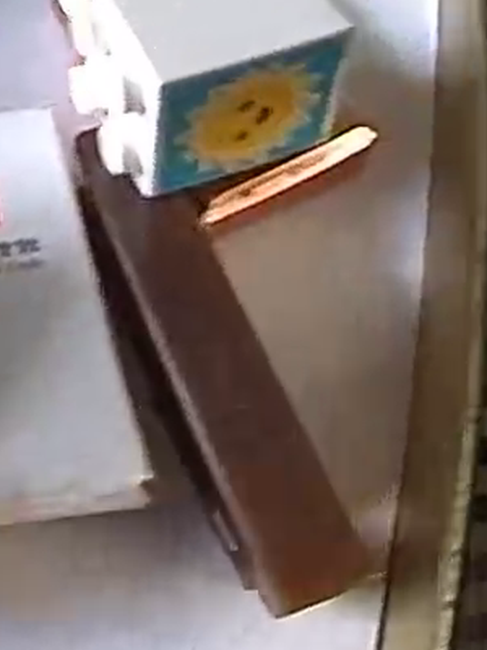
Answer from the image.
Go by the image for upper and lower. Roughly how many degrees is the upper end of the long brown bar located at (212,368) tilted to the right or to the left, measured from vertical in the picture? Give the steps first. Ends: upper (99,129); lower (336,596)
Result: 27 degrees left
